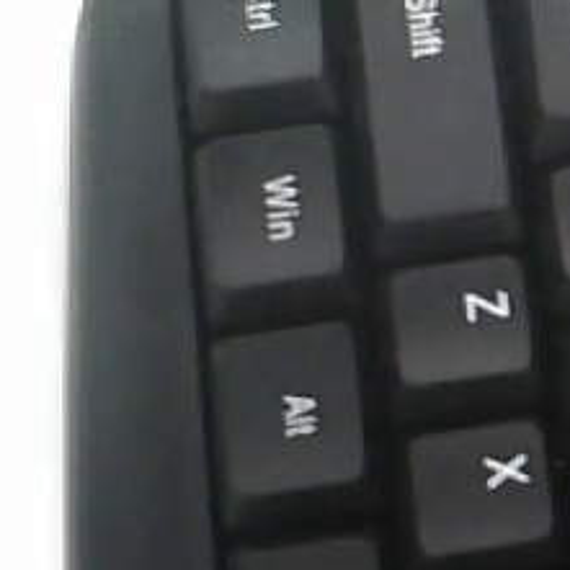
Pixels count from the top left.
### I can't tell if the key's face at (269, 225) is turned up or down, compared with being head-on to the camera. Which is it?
up

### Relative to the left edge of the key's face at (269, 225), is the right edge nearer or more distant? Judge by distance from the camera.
nearer

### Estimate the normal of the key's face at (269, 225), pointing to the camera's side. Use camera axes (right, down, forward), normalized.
x=-0.42, y=-0.36, z=-0.83

